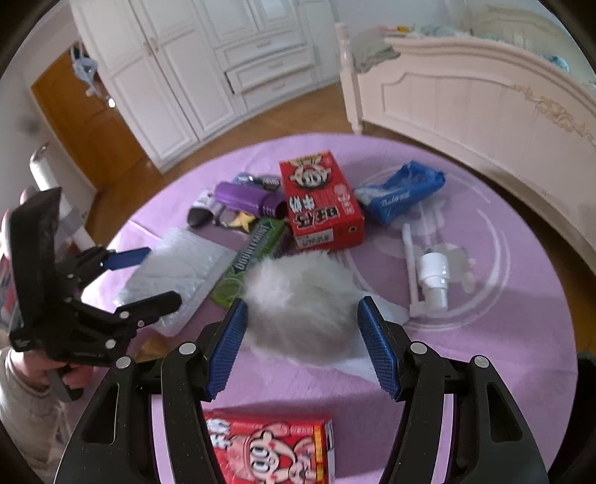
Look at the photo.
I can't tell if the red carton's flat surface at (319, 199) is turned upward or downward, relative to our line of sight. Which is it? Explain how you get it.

Normal (right, down, forward): [-0.17, -0.54, -0.83]
Result: Up.

